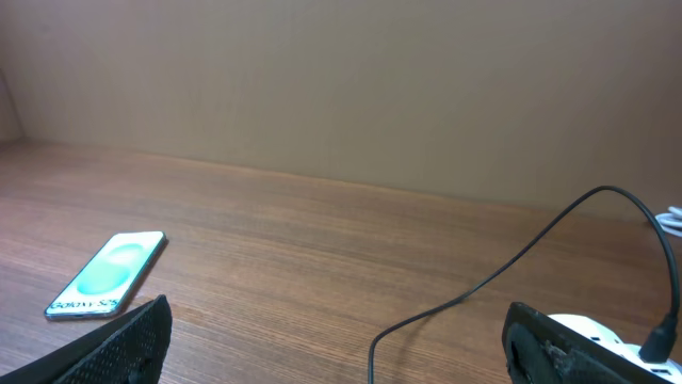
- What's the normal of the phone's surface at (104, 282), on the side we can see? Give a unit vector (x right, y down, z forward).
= x=0.01, y=-0.90, z=-0.43
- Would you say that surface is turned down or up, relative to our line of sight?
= Up
